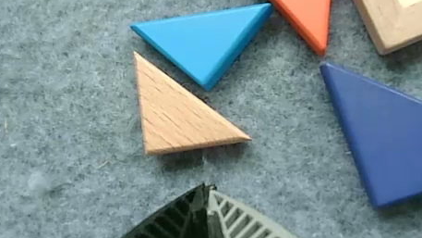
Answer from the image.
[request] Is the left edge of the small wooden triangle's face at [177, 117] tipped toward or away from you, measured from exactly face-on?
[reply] Away.
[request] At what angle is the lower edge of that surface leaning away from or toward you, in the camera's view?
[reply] Toward by 8°.
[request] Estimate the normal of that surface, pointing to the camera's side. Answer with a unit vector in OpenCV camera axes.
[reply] (-0.19, -0.12, -0.97)
